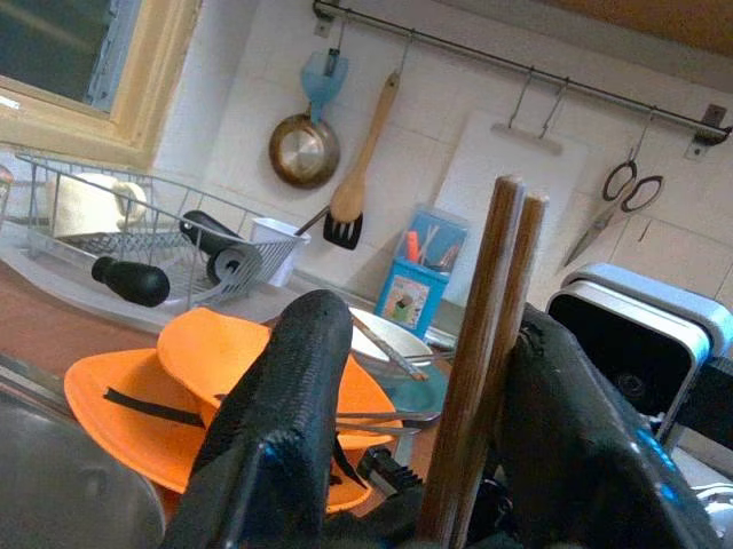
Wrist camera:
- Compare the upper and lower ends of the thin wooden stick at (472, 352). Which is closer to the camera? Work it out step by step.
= Ends: upper (512, 177); lower (428, 541)
Axis, lower to upper (right, down, forward): [0.19, -0.97, -0.12]
Result: upper
